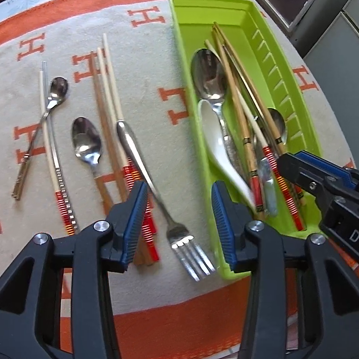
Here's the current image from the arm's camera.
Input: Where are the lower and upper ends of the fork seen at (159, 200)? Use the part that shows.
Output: (204, 277) and (119, 120)
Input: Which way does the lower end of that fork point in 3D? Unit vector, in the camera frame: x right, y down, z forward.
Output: (0.48, 0.88, -0.03)
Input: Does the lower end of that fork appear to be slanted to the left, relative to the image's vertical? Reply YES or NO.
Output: NO
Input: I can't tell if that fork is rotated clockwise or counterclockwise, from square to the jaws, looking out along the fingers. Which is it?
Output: counterclockwise
